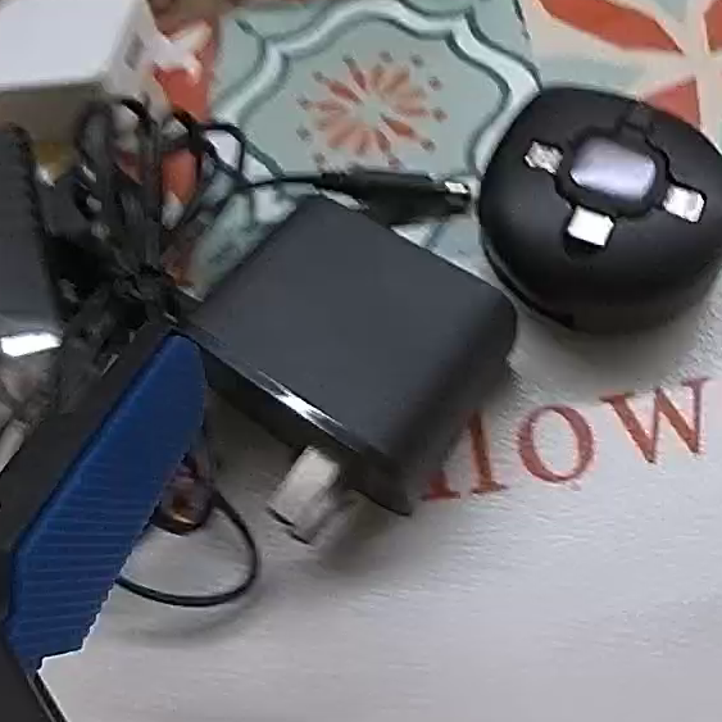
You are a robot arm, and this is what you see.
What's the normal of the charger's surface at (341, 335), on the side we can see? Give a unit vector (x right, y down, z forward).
(-0.10, -0.48, -0.87)
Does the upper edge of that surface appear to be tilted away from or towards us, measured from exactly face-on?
away
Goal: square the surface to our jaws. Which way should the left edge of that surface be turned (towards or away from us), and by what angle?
turn it 3° away from us
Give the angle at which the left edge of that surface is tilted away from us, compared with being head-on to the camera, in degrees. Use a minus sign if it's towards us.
8
